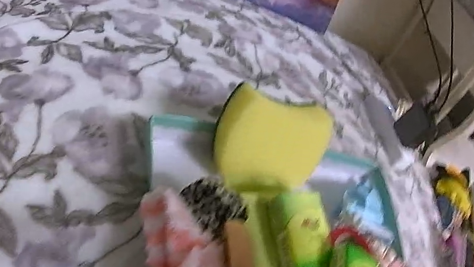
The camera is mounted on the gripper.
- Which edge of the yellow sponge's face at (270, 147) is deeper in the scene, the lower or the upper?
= The lower edge
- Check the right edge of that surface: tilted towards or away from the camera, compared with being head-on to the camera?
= Away from the camera
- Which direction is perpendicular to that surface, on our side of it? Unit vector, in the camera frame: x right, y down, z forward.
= [0.35, 0.47, -0.81]
